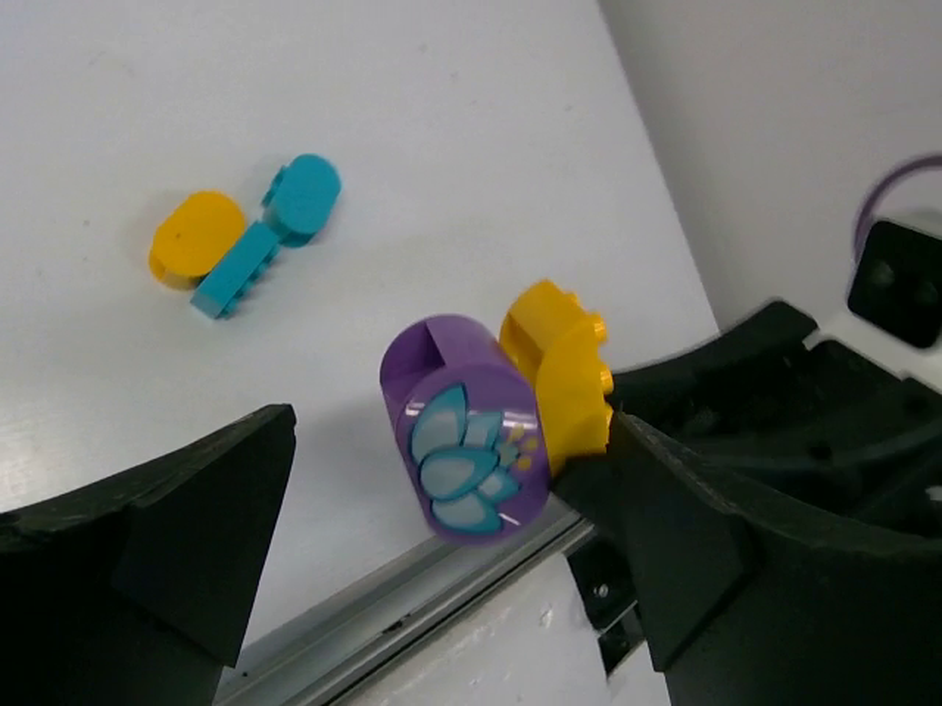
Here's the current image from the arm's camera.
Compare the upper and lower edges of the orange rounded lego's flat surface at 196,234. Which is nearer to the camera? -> the lower edge
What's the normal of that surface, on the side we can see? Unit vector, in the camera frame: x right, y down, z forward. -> [0.55, -0.20, -0.81]
